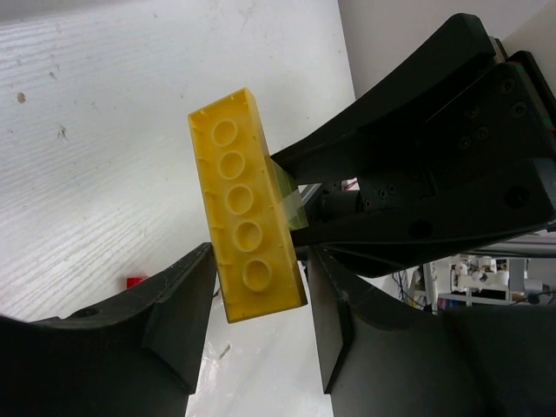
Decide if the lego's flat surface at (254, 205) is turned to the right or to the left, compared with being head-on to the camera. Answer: To the left
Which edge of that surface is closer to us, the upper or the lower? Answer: The lower edge
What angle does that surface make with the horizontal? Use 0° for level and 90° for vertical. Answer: 74°
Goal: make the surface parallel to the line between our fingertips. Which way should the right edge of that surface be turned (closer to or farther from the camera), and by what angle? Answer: Turn it farther from the camera by 15°
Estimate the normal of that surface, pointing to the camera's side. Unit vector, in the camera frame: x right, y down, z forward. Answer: [-0.28, -0.16, -0.95]
